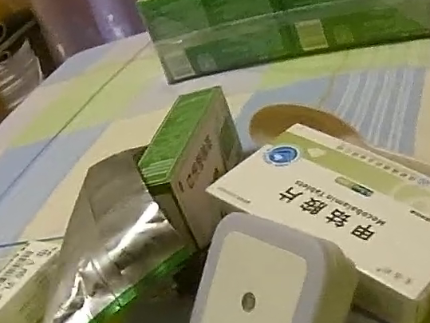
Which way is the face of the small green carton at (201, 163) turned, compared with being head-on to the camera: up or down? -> Up.
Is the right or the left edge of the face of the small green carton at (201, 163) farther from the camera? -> Right.
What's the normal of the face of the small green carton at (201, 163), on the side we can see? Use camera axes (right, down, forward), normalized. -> [0.87, -0.27, -0.42]
